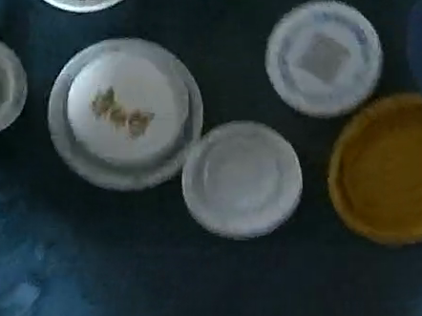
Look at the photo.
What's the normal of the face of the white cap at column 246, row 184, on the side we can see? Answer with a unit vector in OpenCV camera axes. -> (-0.08, 0.19, -0.98)
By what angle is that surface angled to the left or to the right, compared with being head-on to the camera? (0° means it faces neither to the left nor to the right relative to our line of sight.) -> to the left by 1 degree
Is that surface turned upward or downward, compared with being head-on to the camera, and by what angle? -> downward by 14 degrees
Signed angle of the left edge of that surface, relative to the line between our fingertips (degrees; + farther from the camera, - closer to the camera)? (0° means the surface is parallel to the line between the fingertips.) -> 10
